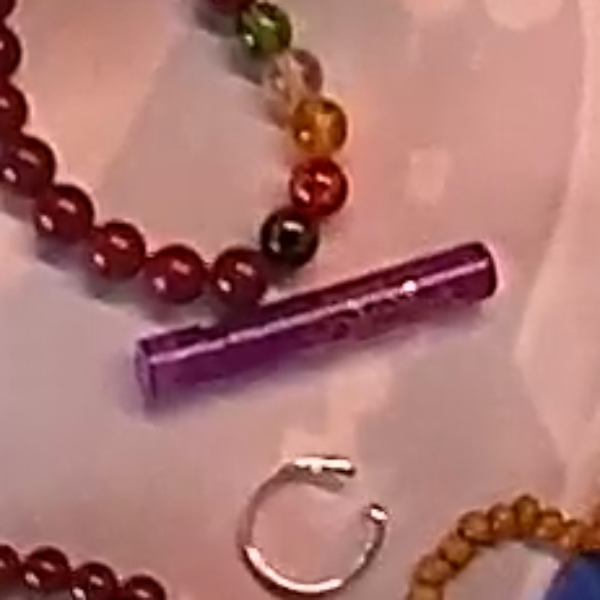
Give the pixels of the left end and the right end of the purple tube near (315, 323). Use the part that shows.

(135, 381) and (494, 262)

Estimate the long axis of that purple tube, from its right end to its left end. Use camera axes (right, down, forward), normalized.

x=-0.93, y=0.30, z=-0.22

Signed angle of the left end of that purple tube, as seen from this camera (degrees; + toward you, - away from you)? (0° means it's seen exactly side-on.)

13

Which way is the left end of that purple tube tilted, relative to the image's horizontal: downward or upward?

down

